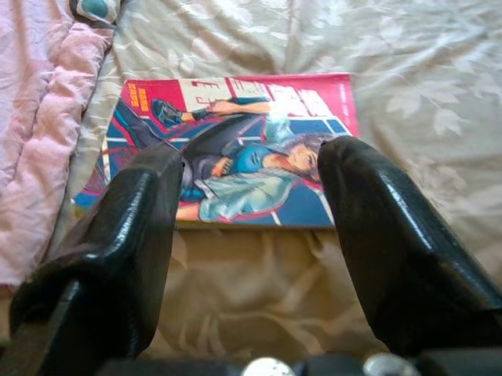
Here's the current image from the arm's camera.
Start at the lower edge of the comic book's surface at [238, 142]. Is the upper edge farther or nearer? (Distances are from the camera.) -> farther
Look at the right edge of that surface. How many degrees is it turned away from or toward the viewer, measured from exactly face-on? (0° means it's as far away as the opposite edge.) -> 7° toward the viewer
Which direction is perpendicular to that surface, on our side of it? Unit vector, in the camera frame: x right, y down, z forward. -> x=-0.07, y=-0.51, z=-0.86
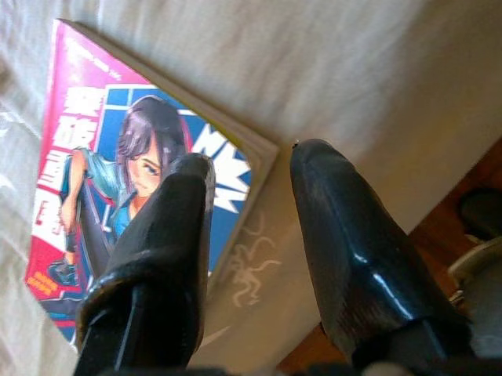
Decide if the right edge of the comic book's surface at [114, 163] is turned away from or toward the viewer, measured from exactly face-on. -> toward the viewer
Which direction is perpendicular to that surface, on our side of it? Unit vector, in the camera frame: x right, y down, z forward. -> x=-0.48, y=0.20, z=-0.86
